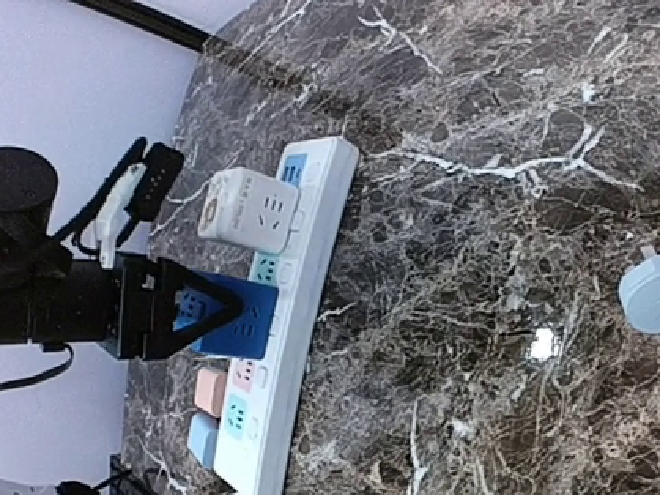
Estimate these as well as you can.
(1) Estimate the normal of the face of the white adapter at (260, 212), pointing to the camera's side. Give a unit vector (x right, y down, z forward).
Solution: (0.51, 0.01, -0.86)
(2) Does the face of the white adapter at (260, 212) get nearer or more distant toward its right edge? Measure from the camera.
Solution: More distant
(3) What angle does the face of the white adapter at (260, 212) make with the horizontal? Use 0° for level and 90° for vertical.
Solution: 84°
